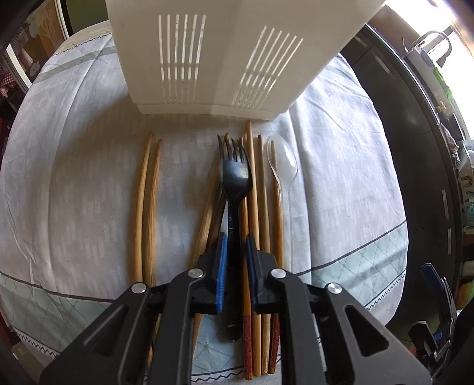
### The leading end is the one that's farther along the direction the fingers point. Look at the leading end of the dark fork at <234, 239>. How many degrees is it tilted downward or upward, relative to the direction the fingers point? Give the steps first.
Ends: upper <236, 135>; lower <233, 340>
Axis, lower to upper (right, down, forward): [0.01, -0.99, 0.16]
Fingers: [-0.02, -0.26, 0.97]
Result: 66 degrees upward

